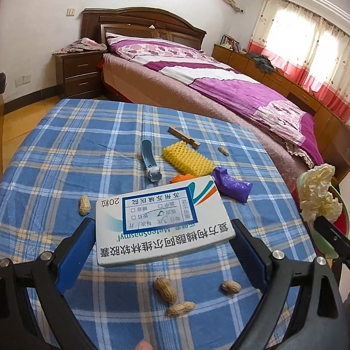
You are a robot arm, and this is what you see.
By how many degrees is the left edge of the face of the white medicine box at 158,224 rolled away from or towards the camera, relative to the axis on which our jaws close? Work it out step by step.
Normal (right, down, forward): [-0.03, -0.59, -0.80]
Line between the fingertips: [1.00, 0.01, 0.08]
Result: Away by 6°.

